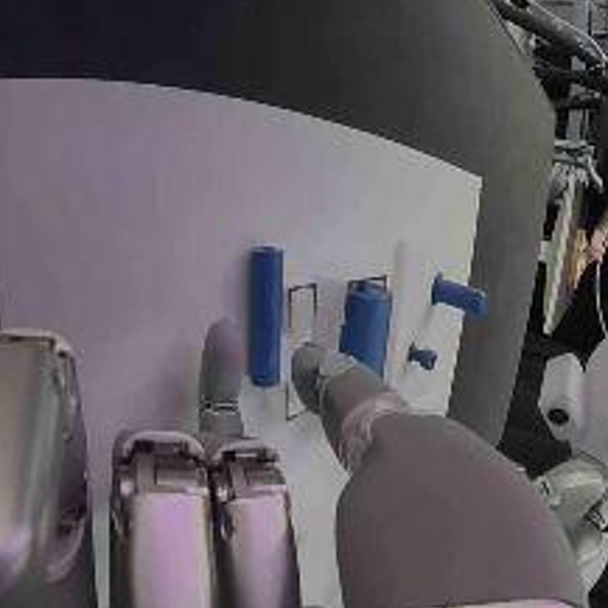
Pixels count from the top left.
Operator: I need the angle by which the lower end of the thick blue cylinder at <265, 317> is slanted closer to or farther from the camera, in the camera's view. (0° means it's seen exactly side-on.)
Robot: farther by 13 deg
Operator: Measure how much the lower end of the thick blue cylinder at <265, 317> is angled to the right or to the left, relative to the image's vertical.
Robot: left by 1 deg
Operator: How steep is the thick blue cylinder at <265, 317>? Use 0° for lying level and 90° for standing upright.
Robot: 1 deg
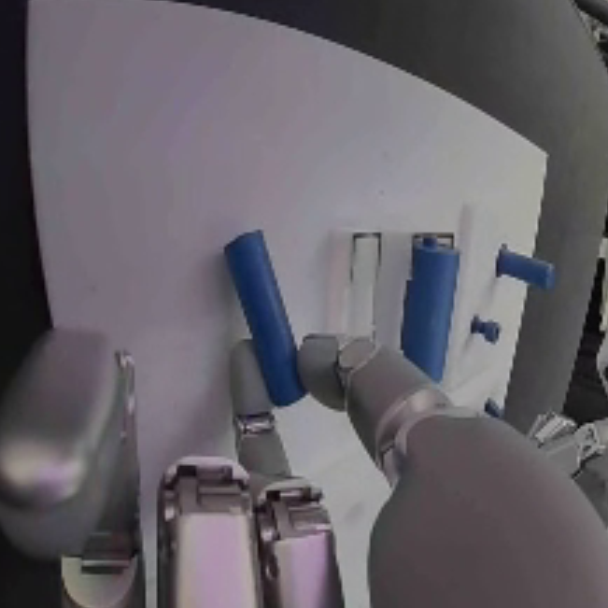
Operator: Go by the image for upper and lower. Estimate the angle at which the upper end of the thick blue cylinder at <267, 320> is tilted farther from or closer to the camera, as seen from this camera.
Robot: closer by 8 deg
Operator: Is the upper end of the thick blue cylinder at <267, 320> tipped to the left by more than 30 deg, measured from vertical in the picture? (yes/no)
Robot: no
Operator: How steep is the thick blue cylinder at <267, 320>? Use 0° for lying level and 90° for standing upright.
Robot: 16 deg
